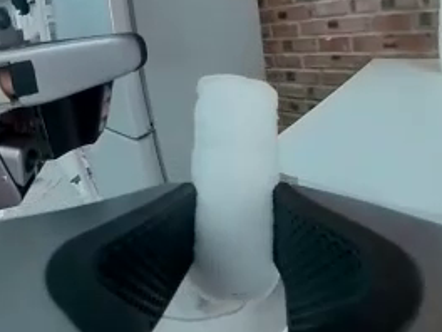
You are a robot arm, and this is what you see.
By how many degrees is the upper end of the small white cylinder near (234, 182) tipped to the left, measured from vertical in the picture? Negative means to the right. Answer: -1
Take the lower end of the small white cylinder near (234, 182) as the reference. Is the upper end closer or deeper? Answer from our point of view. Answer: Closer
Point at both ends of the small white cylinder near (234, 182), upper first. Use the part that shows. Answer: (237, 76) and (231, 299)
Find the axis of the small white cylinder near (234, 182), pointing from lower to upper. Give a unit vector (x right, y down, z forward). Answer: x=0.03, y=-0.99, z=-0.10
